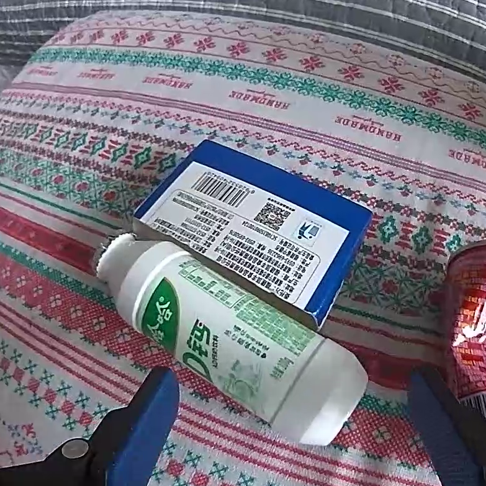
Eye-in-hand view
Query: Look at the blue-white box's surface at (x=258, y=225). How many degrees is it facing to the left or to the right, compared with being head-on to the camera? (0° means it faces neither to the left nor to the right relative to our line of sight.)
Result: 0°
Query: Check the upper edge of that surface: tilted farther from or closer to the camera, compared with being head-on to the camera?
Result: farther from the camera
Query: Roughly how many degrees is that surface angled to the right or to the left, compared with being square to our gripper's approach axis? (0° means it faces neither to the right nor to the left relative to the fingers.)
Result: 6° to the right
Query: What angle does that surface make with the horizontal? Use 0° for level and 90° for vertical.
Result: 5°
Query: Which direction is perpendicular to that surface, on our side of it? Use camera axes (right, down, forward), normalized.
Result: (-0.04, -0.56, -0.83)
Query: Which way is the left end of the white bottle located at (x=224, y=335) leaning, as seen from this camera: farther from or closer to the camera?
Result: farther from the camera
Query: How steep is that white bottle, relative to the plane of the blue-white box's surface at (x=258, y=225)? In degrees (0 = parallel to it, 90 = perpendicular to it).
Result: 1°
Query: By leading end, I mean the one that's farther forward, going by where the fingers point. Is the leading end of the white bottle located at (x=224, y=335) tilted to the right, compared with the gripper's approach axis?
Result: no
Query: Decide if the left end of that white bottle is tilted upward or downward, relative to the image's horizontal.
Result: upward
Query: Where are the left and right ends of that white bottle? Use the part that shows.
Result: (x=109, y=243) and (x=346, y=420)
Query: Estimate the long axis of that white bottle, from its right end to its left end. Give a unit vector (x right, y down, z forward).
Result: (-0.78, -0.51, 0.37)
